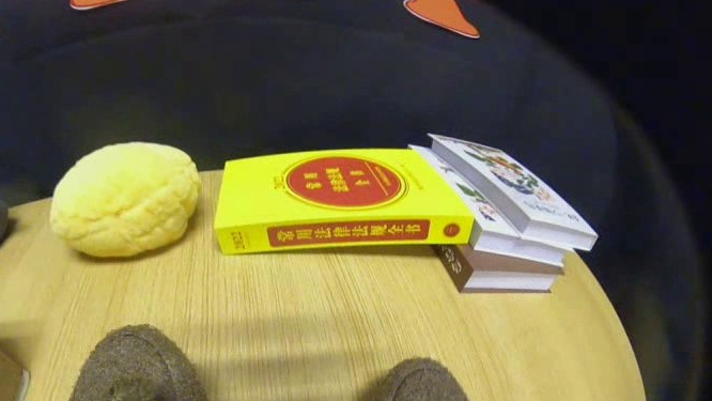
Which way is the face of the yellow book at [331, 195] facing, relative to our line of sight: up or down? up
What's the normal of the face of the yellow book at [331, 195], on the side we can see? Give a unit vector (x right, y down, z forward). x=0.02, y=-0.83, z=-0.56
